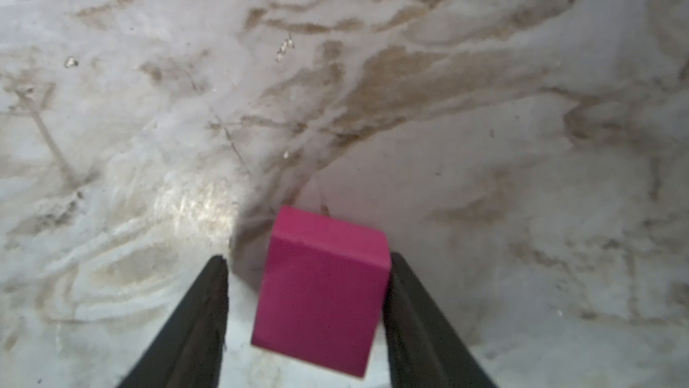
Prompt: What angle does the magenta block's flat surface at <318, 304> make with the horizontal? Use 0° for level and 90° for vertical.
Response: 3 deg

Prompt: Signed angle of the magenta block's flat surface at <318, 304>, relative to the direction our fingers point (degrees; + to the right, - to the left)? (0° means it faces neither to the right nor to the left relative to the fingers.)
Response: -6

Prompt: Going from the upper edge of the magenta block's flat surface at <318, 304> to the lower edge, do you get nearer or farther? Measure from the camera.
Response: Farther

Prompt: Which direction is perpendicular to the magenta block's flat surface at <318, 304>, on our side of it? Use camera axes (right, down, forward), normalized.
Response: x=0.01, y=0.34, z=-0.94

